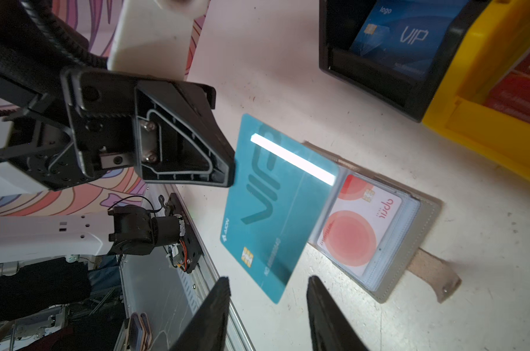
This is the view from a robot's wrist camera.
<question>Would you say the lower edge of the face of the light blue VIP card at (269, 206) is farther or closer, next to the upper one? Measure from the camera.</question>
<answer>farther</answer>
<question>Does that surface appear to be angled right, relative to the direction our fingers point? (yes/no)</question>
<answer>no</answer>
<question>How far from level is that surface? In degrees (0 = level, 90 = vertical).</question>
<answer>17°</answer>
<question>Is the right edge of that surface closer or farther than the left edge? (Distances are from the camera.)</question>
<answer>closer</answer>
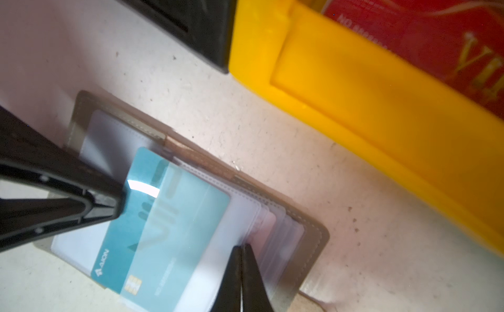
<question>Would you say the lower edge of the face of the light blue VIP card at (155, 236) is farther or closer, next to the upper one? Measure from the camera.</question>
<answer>farther</answer>
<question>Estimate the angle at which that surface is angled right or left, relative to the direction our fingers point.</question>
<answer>6° left</answer>
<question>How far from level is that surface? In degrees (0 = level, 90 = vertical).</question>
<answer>4°</answer>
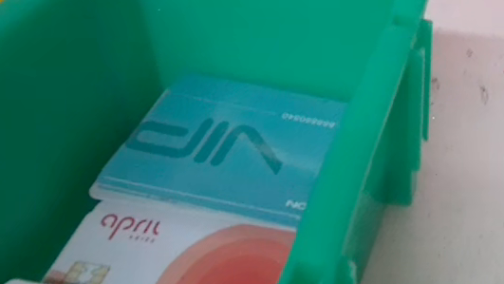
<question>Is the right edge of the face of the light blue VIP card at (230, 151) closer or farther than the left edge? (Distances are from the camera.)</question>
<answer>closer</answer>
